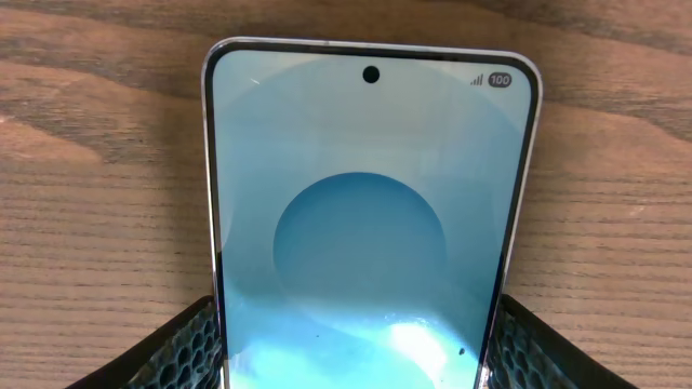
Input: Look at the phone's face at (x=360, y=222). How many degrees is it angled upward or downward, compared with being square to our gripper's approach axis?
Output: 10 deg upward
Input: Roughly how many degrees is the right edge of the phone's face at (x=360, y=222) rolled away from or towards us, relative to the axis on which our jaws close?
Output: 0 deg
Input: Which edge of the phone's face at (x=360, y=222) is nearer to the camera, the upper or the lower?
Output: The upper edge
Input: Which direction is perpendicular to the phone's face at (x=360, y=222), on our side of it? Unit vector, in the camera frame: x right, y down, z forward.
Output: [-0.01, 0.27, -0.96]
